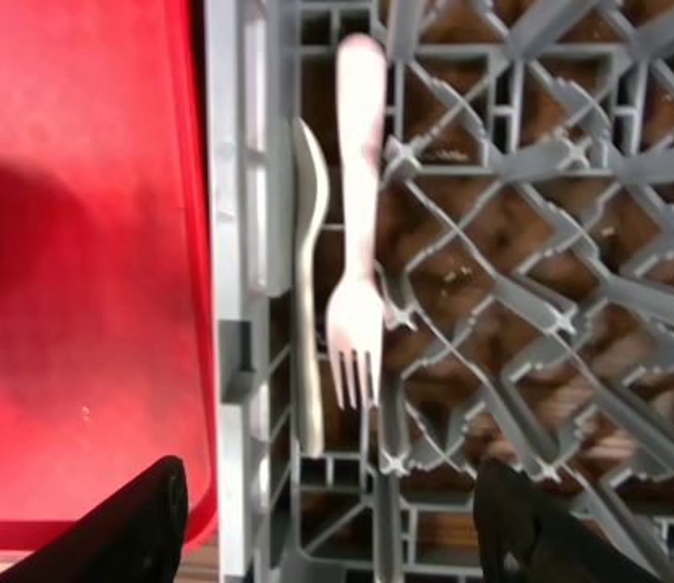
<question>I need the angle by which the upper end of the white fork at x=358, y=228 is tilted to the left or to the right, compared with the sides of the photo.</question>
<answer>2° right.</answer>
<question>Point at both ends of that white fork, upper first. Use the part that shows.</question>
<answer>x=364, y=34 and x=353, y=407</answer>
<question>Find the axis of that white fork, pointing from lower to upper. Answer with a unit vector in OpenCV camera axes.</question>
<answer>[0.03, -1.00, -0.07]</answer>
